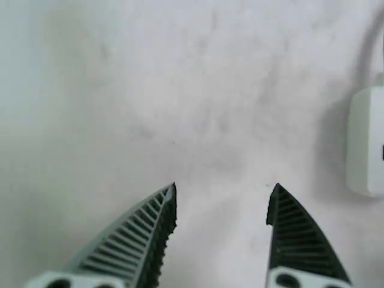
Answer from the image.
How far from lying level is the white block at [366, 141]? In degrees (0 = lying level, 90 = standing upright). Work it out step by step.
Ends: lower [364, 195]; upper [367, 87]
Axis, upper to lower (right, down, forward): (0.03, 1.00, 0.09)
Up: (-0.11, 0.11, -0.99)
Result: 1°
